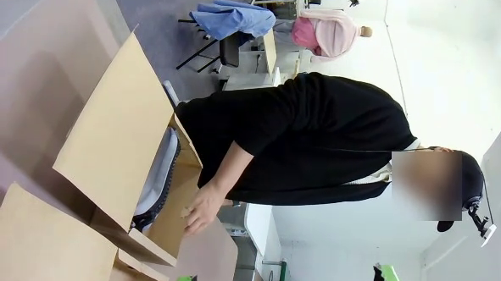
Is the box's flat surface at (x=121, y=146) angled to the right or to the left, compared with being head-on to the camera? Right.
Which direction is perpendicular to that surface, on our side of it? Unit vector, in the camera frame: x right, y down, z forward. [0.97, 0.05, -0.22]
